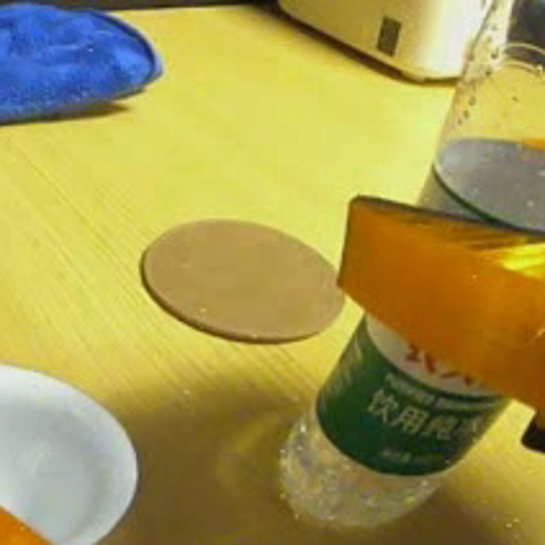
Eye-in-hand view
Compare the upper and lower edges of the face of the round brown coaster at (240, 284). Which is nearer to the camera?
the lower edge

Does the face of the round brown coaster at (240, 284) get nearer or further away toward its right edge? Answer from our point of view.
further away

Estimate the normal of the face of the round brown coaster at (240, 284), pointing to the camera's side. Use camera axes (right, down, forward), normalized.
(0.28, -0.80, -0.53)

